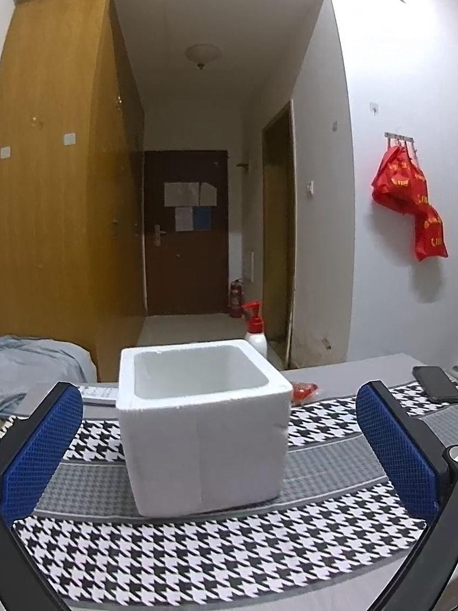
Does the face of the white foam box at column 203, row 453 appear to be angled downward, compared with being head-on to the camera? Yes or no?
Yes.
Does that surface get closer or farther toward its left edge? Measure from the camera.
Closer.
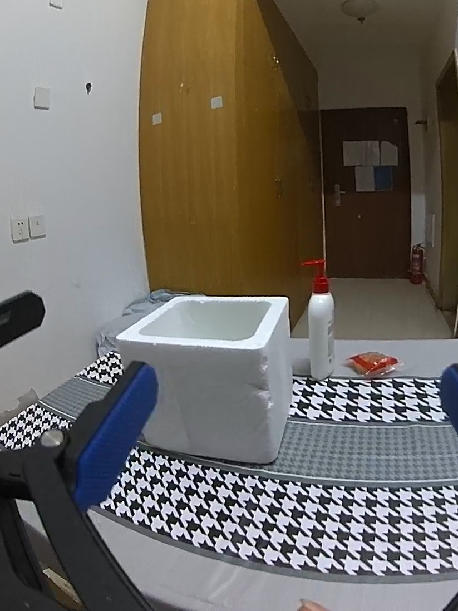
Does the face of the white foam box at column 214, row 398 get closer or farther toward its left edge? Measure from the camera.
Farther.
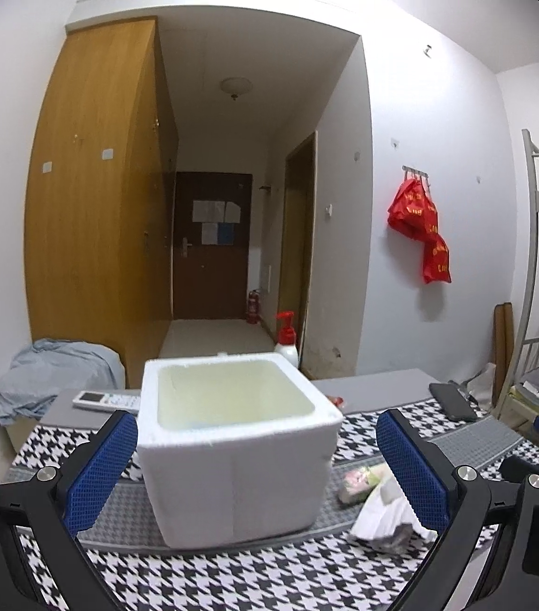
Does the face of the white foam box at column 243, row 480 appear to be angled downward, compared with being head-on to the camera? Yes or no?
Yes.
